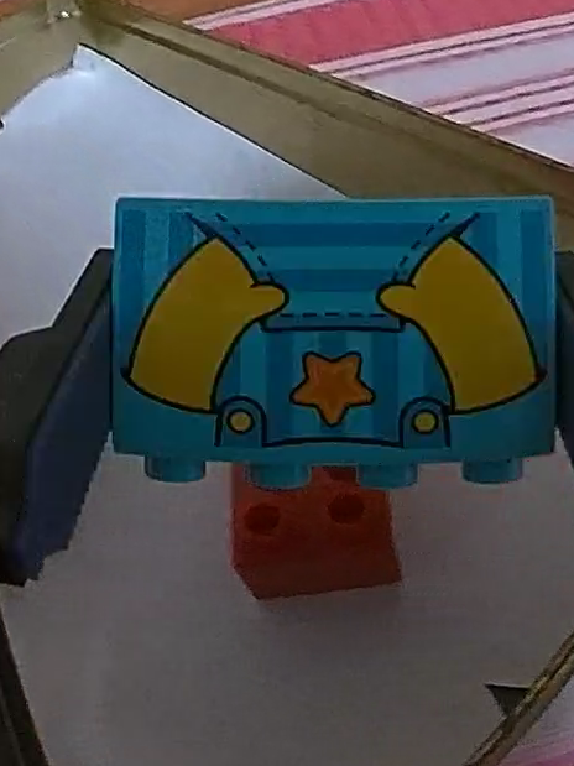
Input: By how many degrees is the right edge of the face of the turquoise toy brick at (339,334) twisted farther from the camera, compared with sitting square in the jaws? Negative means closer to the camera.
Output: 0
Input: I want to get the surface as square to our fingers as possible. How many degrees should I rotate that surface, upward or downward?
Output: turn it down by 35°
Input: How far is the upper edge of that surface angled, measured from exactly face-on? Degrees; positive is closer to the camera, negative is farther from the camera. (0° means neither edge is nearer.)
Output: 0
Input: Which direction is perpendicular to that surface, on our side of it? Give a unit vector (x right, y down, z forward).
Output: (-0.05, 0.06, -1.00)
